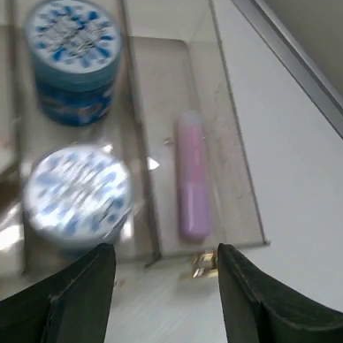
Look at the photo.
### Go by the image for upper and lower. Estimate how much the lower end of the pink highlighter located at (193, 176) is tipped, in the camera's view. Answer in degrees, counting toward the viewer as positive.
32

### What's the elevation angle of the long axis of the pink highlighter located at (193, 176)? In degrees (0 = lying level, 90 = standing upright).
10°.

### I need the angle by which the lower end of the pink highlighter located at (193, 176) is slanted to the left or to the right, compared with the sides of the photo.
To the right by 5°.

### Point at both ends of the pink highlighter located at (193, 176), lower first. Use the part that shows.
(199, 241) and (187, 110)

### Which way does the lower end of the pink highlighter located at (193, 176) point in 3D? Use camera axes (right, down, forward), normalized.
(0.05, 0.84, -0.53)

